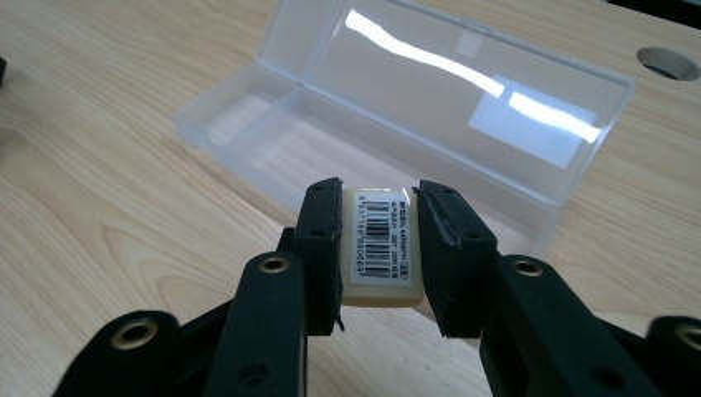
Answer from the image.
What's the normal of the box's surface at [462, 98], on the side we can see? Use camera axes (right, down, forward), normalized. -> [-0.38, 0.08, -0.92]
